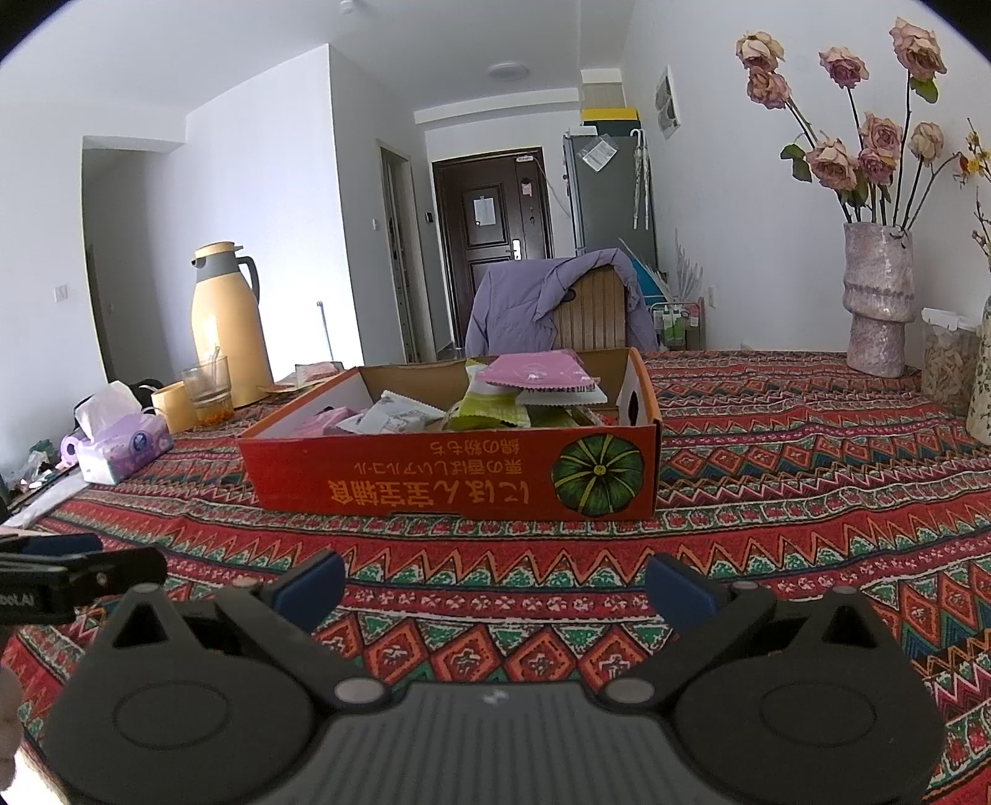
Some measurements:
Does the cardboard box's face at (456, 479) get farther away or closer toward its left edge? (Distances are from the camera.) farther away
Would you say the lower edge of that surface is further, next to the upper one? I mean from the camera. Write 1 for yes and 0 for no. 1
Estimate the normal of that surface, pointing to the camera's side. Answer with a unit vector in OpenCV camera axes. x=-0.19, y=0.38, z=-0.91
